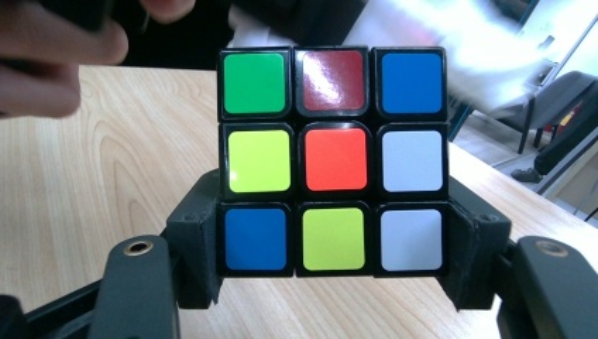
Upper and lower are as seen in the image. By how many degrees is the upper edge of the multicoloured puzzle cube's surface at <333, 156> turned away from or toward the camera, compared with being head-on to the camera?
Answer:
0°
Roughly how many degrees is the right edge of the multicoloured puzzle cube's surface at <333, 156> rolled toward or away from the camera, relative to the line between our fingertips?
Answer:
toward the camera by 1°
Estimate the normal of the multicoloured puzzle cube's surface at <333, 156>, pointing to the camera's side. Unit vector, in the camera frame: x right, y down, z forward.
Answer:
[0.00, 0.04, -1.00]
